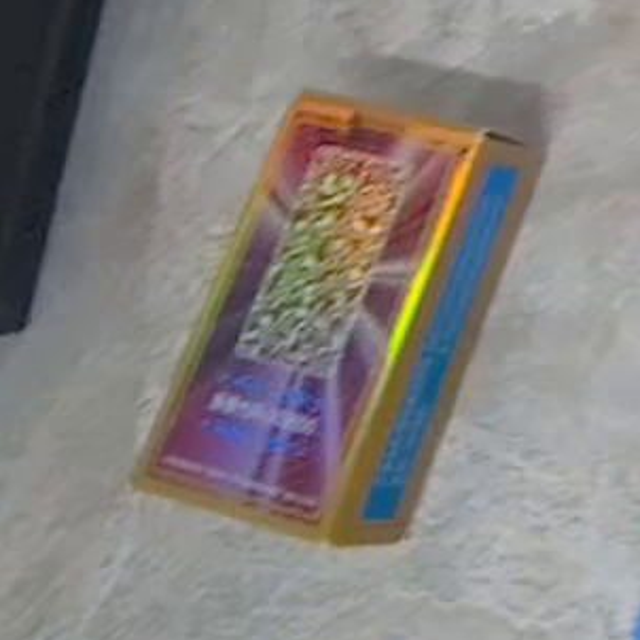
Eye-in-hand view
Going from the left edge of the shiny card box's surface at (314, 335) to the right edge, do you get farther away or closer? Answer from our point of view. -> Closer
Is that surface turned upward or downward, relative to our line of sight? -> Upward
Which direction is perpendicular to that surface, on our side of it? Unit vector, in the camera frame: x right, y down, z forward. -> [-0.78, -0.16, -0.61]
